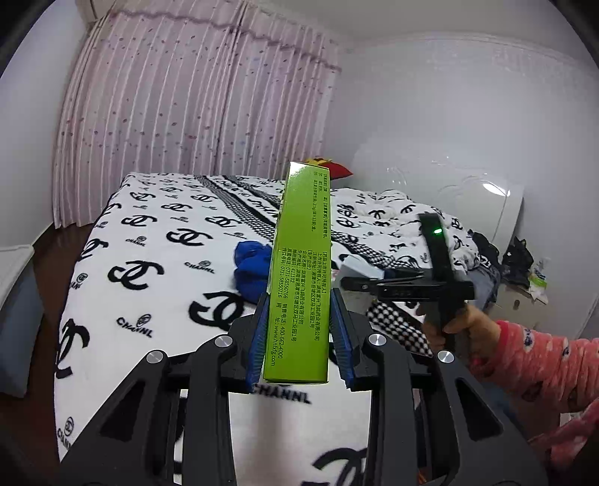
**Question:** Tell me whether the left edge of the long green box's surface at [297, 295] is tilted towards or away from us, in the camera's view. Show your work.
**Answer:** Normal (right, down, forward): x=0.16, y=-0.47, z=-0.87
Result: towards us

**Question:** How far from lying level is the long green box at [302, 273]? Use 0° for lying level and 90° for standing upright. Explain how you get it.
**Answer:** Ends: upper [307, 162]; lower [297, 384]
Axis, lower to upper (right, down, forward): x=0.05, y=-0.88, z=0.48
Up: x=0.20, y=-0.91, z=-0.35
Result: 40 degrees

